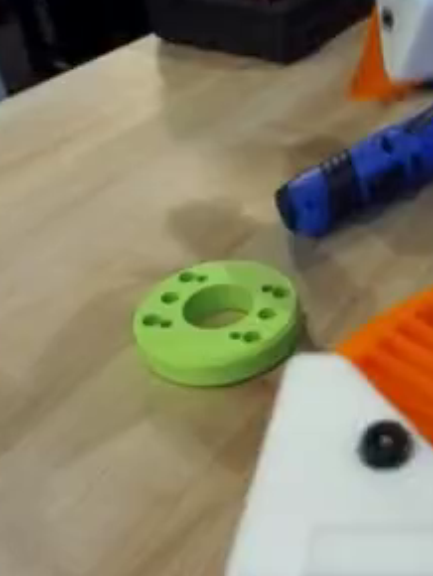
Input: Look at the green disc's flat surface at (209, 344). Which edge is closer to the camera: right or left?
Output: Right
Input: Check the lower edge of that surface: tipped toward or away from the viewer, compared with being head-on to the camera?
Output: Toward
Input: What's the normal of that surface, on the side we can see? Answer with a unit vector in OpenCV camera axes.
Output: x=-0.18, y=-0.77, z=-0.61
